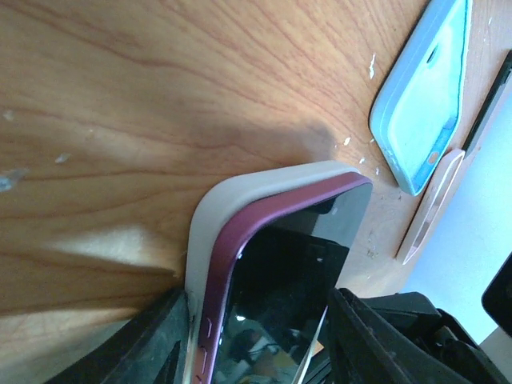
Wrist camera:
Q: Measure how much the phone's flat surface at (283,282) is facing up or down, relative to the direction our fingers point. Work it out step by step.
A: Normal (right, down, forward): x=0.66, y=0.39, z=-0.64
Fingers: x=0.00, y=-0.42, z=0.91
Result: 8 deg down
